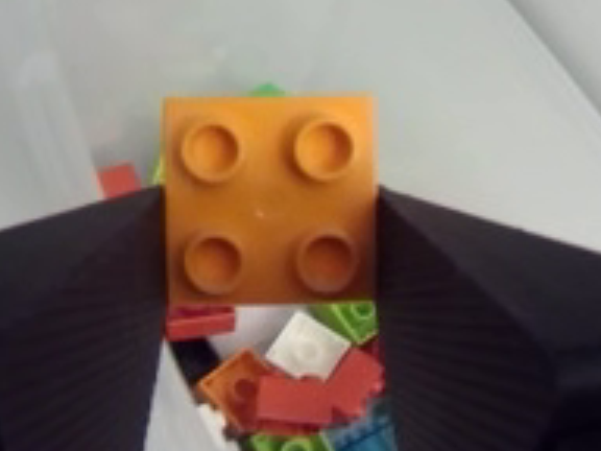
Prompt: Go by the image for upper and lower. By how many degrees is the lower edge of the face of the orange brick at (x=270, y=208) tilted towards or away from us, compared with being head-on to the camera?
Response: away by 5°

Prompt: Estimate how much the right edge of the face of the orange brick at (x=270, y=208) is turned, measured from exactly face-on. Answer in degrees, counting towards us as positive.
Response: 0

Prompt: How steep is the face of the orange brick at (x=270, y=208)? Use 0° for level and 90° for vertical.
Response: 37°

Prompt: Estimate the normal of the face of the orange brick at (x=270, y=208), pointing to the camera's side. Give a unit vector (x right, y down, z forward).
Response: (0.04, 0.11, -0.99)

